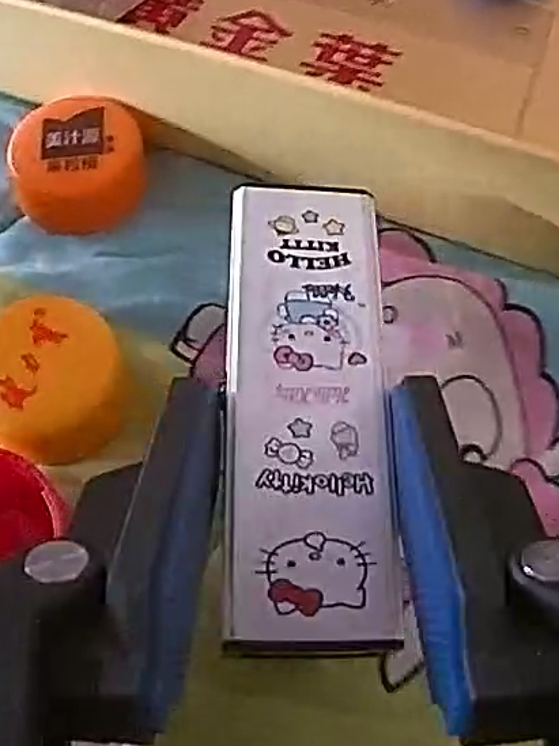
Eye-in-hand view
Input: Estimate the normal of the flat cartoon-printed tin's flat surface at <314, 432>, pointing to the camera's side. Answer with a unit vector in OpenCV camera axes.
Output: [0.03, -0.46, -0.89]
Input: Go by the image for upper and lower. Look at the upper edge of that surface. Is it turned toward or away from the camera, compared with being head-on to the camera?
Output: Away from the camera
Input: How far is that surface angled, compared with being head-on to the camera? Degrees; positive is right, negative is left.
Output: 4
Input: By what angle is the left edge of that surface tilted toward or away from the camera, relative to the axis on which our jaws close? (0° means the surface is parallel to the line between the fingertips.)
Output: Toward the camera by 3°
